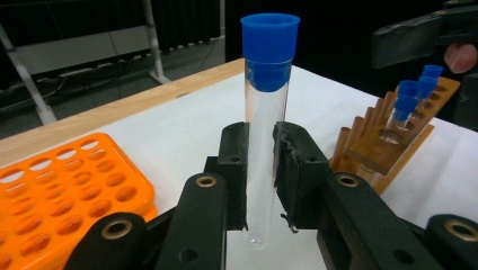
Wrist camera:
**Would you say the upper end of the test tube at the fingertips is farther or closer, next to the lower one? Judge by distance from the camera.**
Closer

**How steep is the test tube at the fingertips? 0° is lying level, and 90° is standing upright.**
85°

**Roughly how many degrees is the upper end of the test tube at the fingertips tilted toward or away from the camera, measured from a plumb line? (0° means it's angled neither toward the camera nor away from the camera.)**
Away from the camera by 3°

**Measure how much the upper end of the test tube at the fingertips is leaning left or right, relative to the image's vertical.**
Right by 3°

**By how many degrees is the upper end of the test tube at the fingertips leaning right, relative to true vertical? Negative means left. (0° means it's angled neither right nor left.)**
-3

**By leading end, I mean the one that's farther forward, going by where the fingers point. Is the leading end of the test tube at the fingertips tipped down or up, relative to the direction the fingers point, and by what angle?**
Down by 73°

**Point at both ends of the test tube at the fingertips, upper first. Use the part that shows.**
269,14 and 257,249

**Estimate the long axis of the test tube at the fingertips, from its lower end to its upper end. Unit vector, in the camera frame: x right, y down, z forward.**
x=-0.01, y=-0.82, z=-0.57

